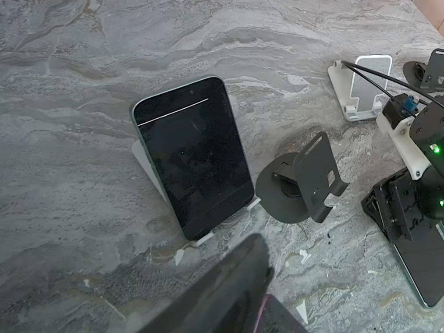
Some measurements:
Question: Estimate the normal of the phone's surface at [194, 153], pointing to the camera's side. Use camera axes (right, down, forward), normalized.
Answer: x=0.45, y=0.36, z=-0.81

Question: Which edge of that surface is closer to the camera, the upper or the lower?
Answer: upper

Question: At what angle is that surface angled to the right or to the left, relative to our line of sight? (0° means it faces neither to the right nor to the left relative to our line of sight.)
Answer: 25 degrees right

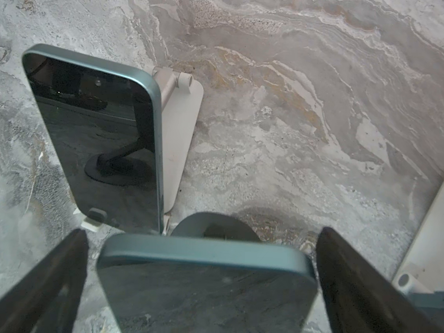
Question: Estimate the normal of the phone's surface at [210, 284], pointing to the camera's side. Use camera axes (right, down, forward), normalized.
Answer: x=-0.04, y=0.67, z=-0.74

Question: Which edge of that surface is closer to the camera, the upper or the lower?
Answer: upper

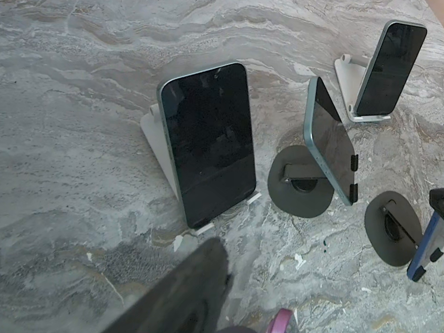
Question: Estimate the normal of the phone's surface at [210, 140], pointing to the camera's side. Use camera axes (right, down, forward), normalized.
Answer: x=0.47, y=0.48, z=-0.74

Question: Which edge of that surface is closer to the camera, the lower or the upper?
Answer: upper

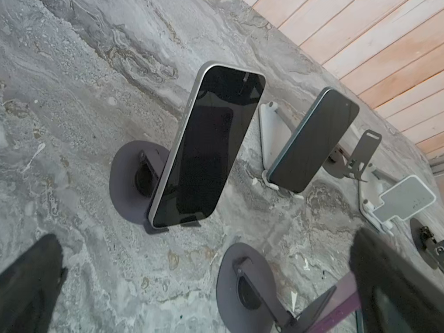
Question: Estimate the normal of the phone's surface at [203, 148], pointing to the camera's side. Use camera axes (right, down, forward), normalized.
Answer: x=0.57, y=0.58, z=-0.58

